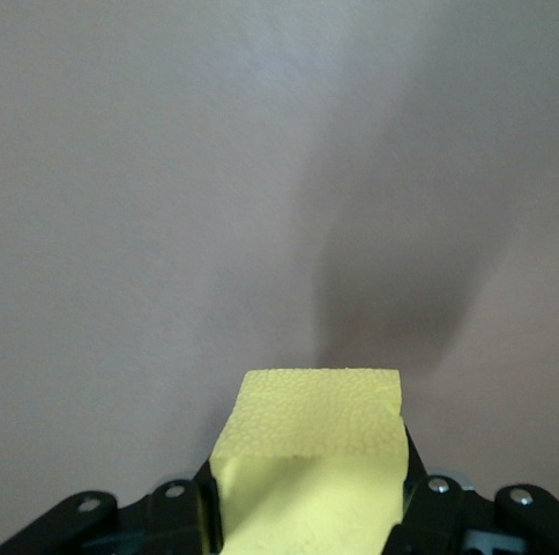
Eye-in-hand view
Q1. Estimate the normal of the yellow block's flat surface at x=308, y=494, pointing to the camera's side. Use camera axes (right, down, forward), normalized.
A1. x=-0.18, y=0.15, z=-0.97

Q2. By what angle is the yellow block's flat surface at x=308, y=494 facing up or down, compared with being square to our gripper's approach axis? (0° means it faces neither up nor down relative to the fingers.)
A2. 2° down.

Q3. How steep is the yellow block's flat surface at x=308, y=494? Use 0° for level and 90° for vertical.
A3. 8°.

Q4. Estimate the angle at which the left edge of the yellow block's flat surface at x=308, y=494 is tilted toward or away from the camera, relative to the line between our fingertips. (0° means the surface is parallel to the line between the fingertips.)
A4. 2° away from the camera.

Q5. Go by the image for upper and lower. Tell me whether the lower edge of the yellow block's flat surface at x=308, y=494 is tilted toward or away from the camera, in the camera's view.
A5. Away from the camera.

